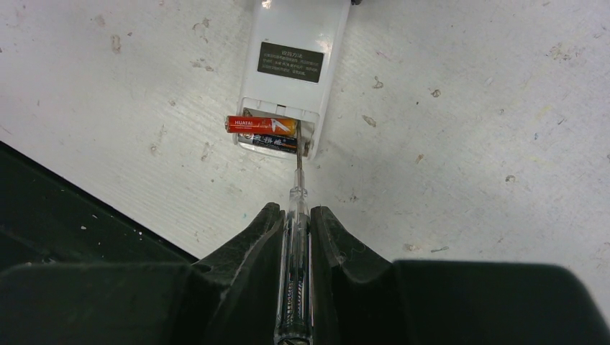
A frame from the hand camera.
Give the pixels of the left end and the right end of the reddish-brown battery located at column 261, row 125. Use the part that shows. column 225, row 123 and column 296, row 127
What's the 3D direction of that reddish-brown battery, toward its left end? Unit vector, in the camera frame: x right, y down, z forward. (-0.99, -0.03, -0.16)
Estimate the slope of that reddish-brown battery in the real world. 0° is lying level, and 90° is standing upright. 12 degrees
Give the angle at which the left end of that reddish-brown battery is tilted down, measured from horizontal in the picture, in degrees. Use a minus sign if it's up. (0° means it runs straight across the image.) -3
